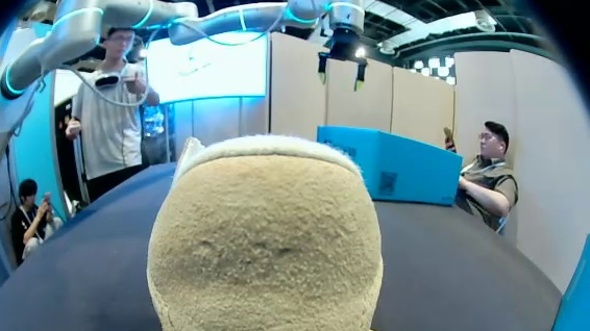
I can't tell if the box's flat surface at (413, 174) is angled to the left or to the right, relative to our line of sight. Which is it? right
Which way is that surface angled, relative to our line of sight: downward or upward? down
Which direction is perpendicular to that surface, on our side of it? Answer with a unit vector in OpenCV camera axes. [0.23, 0.17, -0.96]
